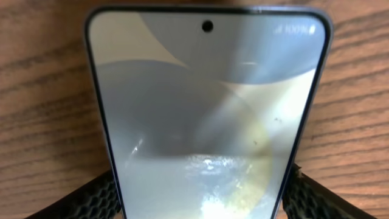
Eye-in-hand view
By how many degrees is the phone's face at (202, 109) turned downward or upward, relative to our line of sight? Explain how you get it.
Normal (right, down, forward): x=0.00, y=0.43, z=-0.90
Result: down by 26 degrees
